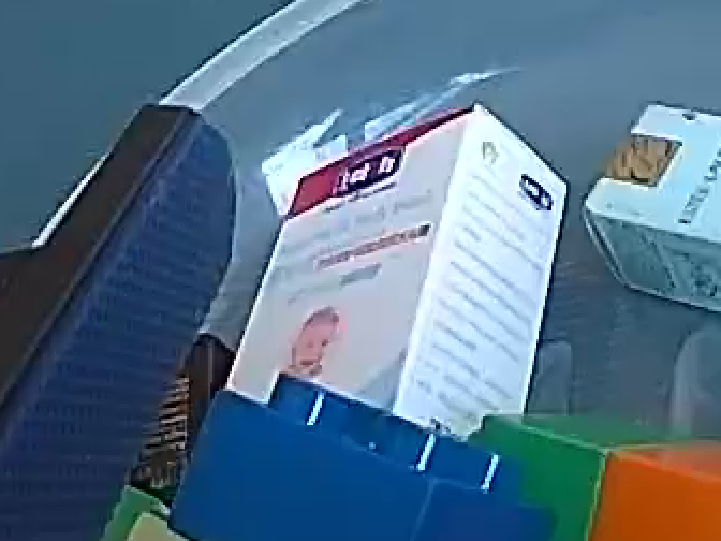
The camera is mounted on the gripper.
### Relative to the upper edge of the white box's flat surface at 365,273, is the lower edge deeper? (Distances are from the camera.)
no

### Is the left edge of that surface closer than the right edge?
no

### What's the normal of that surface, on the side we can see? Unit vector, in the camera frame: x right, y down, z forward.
[-0.68, -0.54, -0.49]

